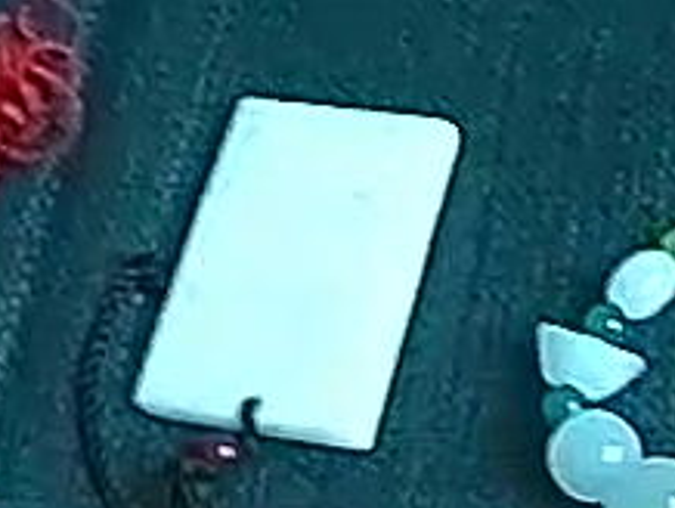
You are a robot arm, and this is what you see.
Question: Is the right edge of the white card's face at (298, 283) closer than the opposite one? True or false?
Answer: true

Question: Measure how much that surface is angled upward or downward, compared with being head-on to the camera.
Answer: 31 degrees upward

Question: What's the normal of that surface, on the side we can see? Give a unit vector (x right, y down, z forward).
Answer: [-0.22, -0.51, -0.83]

